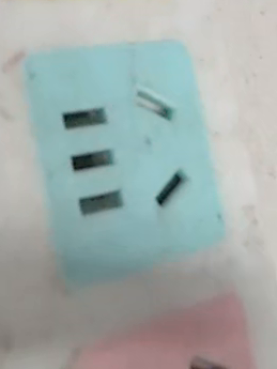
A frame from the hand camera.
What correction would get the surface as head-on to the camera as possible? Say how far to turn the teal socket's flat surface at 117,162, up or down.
Turn it 10° down.
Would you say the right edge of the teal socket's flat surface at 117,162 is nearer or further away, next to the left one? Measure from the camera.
Further away.
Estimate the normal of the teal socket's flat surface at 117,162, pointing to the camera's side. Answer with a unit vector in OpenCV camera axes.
x=0.57, y=-0.12, z=-0.81
